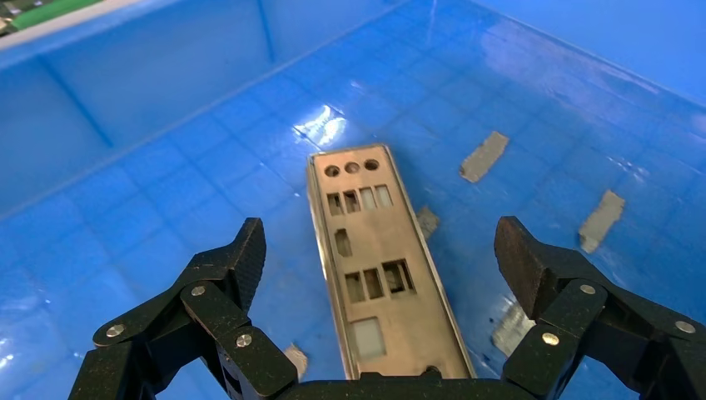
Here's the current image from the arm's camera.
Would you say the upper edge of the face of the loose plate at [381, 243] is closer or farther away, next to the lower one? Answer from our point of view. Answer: Farther away.
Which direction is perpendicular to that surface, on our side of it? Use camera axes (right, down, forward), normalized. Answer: x=-0.01, y=-0.56, z=-0.83
